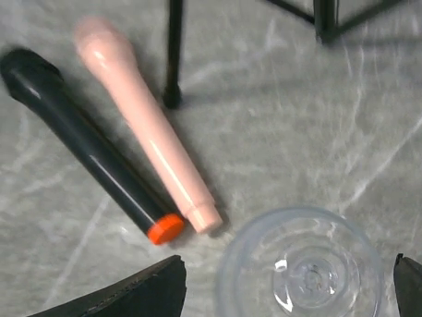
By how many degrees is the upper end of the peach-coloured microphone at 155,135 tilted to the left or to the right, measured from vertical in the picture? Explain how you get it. Ends: upper 87,17; lower 210,230
Result: 30° left.
